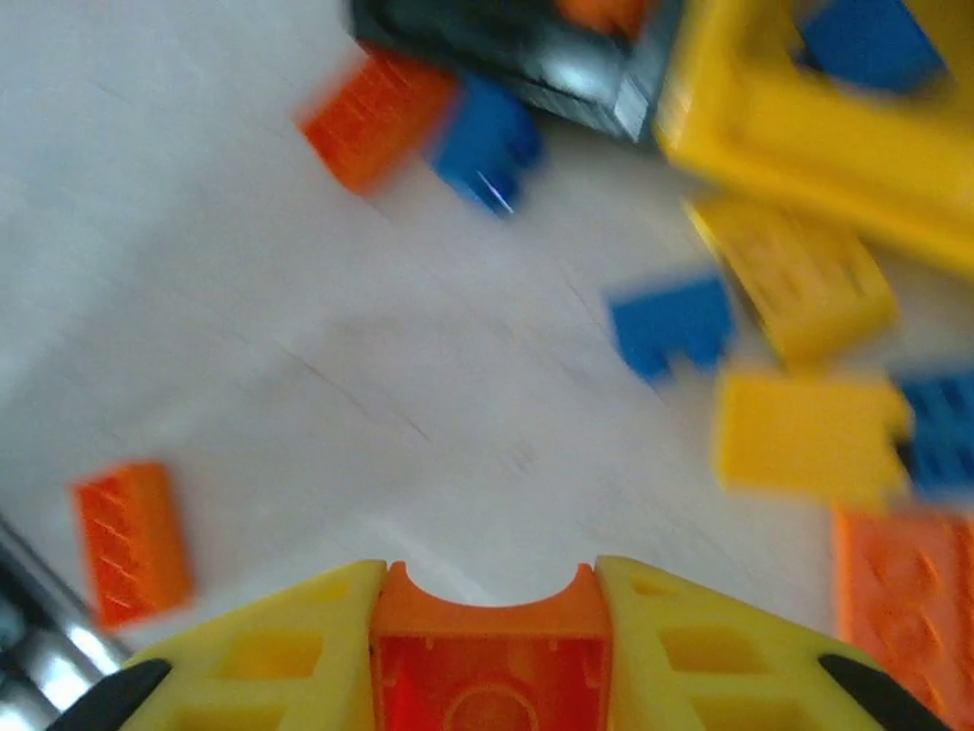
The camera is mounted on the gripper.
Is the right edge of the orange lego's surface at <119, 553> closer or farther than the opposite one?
Closer
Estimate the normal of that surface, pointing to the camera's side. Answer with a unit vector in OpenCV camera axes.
(-0.25, -0.10, -0.96)
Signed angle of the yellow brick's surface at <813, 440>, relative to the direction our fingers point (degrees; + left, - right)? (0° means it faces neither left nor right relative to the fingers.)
23
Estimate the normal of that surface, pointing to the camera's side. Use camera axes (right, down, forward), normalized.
(-0.33, -0.09, -0.94)
